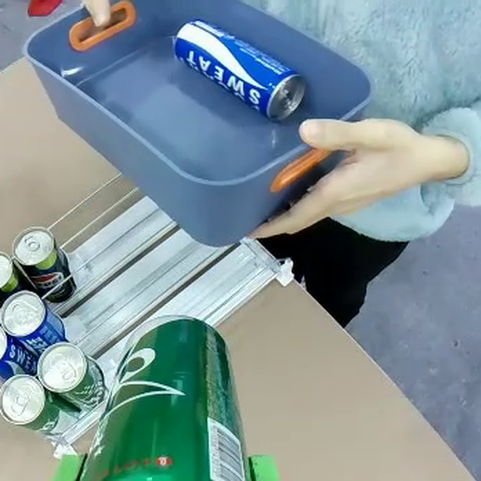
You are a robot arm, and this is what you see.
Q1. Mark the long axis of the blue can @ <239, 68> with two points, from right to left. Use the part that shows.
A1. <297, 107> and <178, 32>

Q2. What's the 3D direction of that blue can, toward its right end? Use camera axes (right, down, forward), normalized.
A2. [0.70, 0.63, -0.33]

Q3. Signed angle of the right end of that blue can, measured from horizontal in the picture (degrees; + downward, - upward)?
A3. 32

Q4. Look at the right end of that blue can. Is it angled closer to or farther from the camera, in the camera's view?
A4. closer

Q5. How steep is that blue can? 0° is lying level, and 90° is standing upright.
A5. 1°

